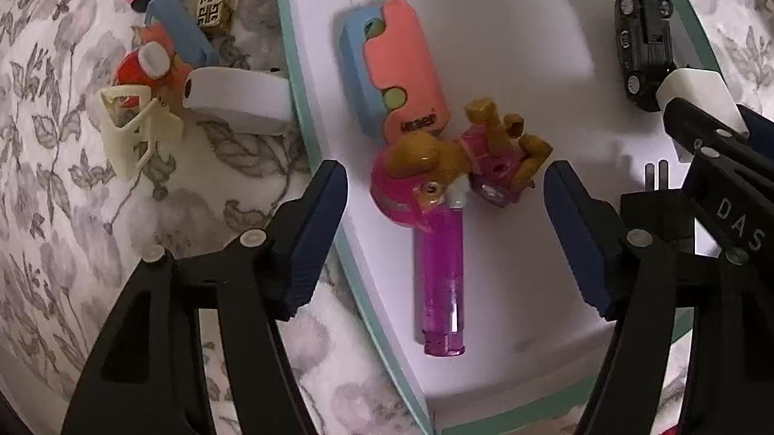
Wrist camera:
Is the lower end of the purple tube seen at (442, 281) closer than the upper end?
nope

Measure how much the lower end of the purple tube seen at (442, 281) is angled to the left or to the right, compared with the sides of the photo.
0 deg

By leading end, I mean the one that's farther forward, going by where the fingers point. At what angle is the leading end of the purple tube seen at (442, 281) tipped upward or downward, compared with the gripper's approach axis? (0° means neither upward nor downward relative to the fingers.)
upward by 56 deg

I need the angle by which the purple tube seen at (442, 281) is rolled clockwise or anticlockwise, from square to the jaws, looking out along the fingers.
0 deg

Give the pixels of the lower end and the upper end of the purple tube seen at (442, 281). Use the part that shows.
(442, 356) and (442, 204)

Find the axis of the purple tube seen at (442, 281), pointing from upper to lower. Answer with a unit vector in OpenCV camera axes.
(-0.02, 1.00, 0.08)

